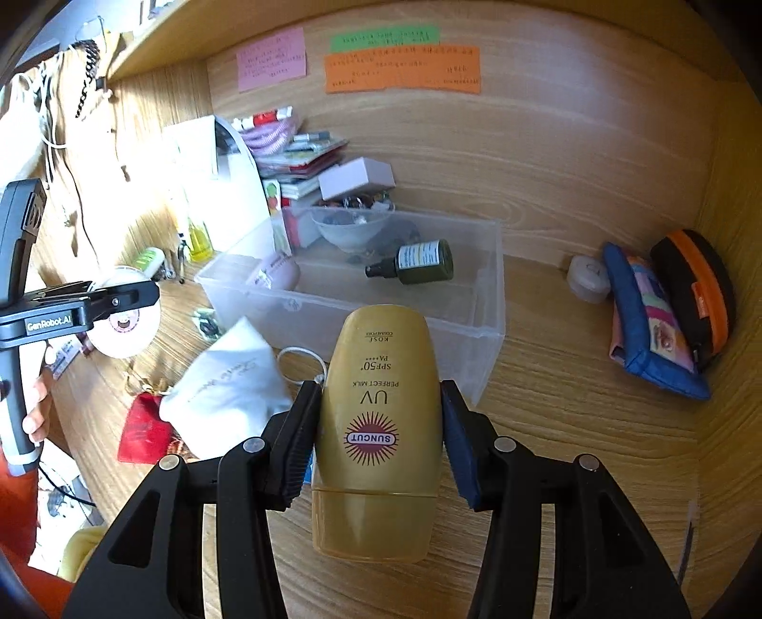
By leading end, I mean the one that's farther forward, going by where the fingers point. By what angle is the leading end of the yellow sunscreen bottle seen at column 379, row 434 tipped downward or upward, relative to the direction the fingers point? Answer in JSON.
{"direction": "up", "degrees": 40}
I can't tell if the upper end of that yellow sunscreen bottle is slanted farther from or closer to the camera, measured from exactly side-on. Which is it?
farther
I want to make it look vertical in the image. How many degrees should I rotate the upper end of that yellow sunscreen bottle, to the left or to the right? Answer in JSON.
{"turn": "left", "degrees": 6}
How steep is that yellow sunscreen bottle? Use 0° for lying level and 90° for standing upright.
12 deg
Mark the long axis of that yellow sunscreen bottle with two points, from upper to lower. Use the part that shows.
column 390, row 305 and column 365, row 561
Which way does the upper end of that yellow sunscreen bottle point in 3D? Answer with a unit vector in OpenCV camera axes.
[0.08, -0.80, 0.59]
